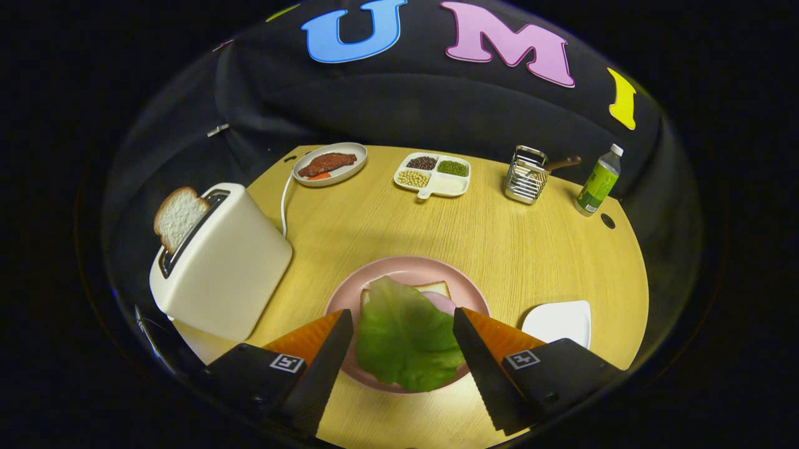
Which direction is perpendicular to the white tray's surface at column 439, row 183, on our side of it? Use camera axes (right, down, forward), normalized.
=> x=-0.01, y=-0.64, z=-0.77
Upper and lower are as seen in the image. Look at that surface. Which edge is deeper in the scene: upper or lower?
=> Upper
